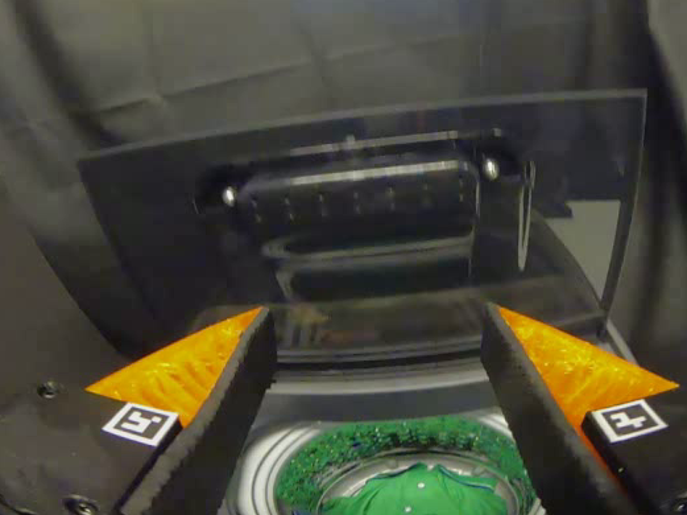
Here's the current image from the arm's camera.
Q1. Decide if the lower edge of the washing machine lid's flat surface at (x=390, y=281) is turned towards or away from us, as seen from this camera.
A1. away

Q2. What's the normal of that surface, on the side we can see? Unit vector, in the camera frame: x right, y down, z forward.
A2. x=-0.03, y=0.62, z=-0.79

